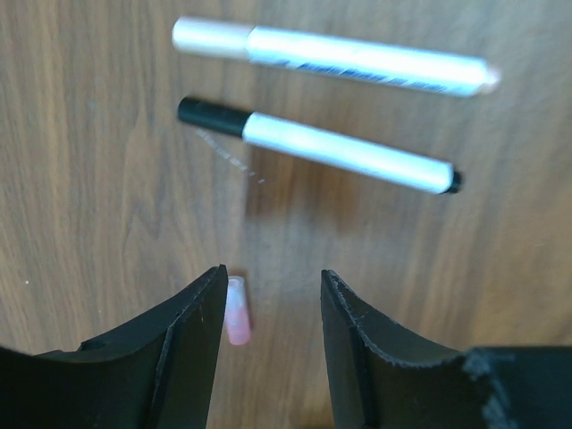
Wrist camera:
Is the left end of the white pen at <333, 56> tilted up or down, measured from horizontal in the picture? Up
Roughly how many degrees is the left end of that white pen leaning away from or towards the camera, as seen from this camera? Away by 3 degrees
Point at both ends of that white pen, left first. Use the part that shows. <172, 31> and <498, 83>
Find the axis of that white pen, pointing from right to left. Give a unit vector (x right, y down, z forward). [-0.98, -0.19, 0.10]
